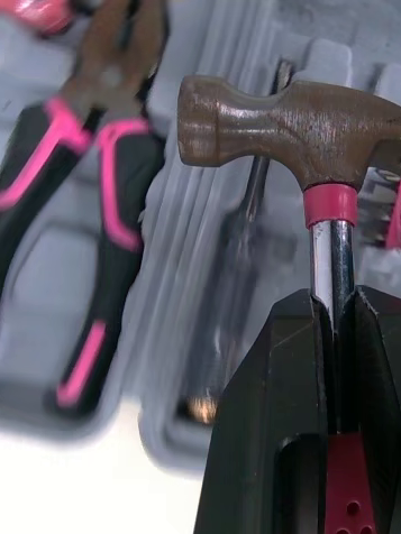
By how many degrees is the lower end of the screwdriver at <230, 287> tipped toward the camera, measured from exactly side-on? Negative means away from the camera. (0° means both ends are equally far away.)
3
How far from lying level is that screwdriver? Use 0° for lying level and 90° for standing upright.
1 degree
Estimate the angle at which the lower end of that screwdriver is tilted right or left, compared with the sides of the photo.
12 degrees left
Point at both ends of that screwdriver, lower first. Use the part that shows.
<201, 423> and <259, 156>
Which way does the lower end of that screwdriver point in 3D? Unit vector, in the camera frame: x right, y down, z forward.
x=-0.22, y=0.97, z=-0.07
